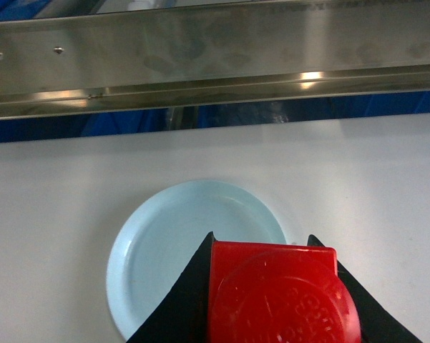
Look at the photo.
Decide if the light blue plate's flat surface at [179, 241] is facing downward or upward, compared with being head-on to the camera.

up

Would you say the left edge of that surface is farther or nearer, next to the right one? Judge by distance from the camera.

farther

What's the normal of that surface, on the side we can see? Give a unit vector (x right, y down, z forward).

x=-0.10, y=-0.52, z=-0.85

